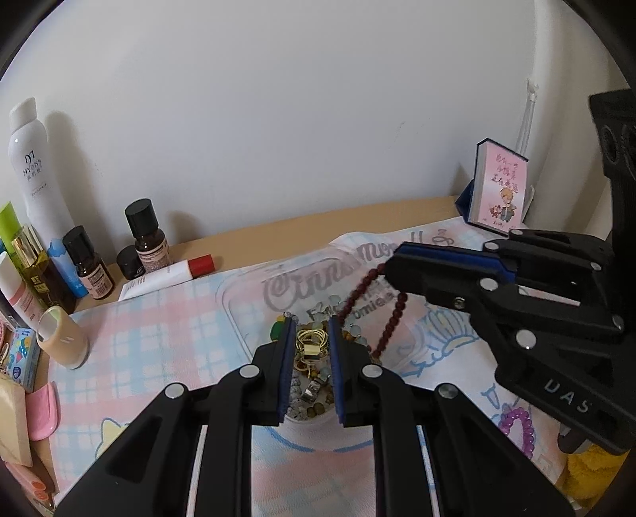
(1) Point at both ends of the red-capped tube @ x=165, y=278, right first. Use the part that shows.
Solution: x=214, y=262 and x=117, y=294
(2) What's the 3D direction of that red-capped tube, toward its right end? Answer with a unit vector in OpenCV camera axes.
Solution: [0.89, -0.28, 0.36]
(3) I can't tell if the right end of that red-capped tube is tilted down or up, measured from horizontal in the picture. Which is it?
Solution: Up.
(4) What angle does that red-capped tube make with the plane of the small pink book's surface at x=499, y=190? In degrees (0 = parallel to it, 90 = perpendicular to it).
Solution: 32 deg.
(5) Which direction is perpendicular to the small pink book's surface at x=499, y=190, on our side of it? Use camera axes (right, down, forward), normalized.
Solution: [-0.13, 0.23, -0.96]
